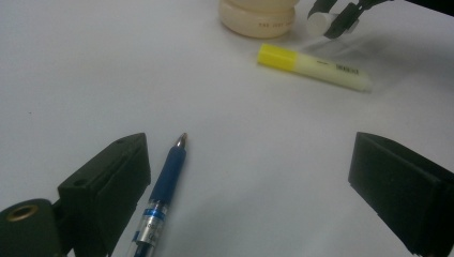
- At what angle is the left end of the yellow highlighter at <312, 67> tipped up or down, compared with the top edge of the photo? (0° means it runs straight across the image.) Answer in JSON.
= {"direction": "up", "degrees": 16}
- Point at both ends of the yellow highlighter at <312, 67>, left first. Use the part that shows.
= <259, 52> and <372, 84>
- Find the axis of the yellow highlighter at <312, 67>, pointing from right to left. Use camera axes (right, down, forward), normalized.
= x=-0.94, y=-0.31, z=0.12
